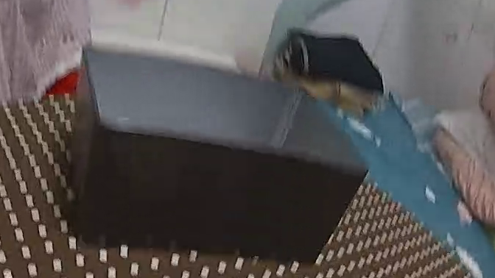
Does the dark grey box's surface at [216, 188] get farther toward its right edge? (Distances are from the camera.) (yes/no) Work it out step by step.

Normal (right, down, forward): [0.31, 0.53, -0.79]
Result: Yes.

